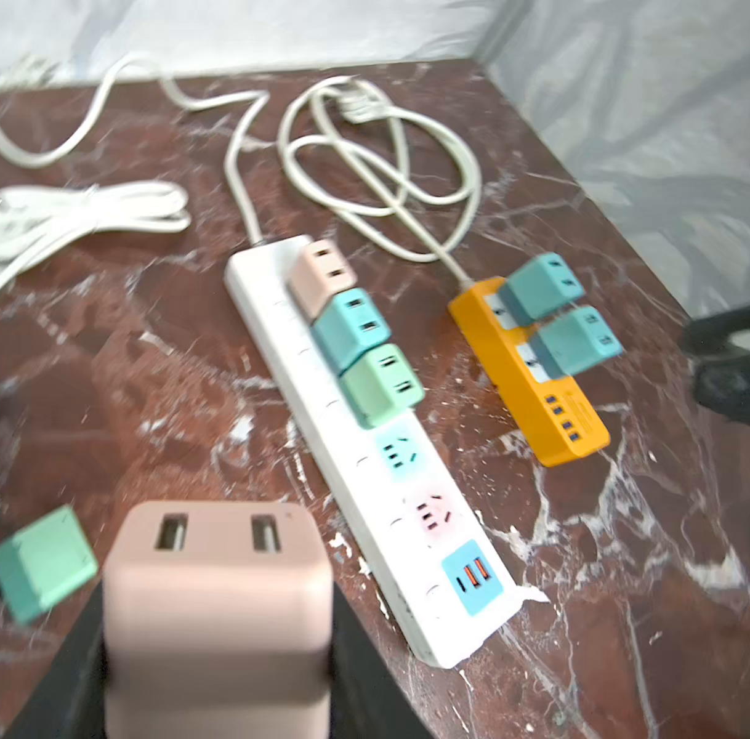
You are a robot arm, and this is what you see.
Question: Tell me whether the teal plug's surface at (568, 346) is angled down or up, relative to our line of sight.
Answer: Down.

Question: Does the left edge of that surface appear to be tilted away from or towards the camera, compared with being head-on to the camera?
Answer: Away.

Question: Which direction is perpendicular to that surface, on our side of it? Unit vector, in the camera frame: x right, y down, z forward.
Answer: [-0.75, 0.24, -0.62]

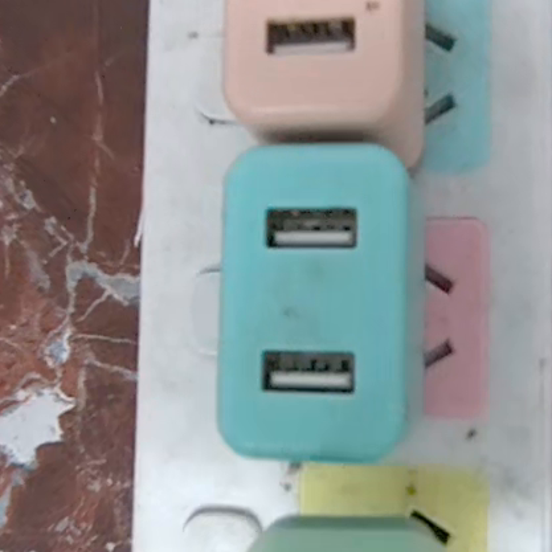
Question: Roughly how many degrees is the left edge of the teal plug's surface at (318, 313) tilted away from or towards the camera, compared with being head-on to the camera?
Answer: 10 degrees away.

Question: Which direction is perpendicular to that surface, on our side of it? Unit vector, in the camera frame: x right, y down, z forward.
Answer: [-0.22, -0.06, -0.97]

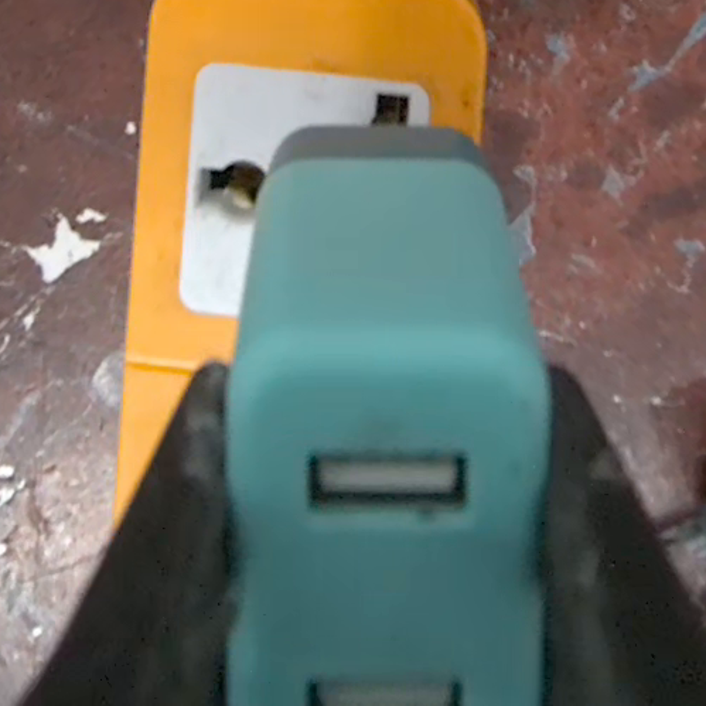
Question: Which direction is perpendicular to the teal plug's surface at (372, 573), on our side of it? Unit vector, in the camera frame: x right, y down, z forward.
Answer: [-0.02, 0.48, -0.88]

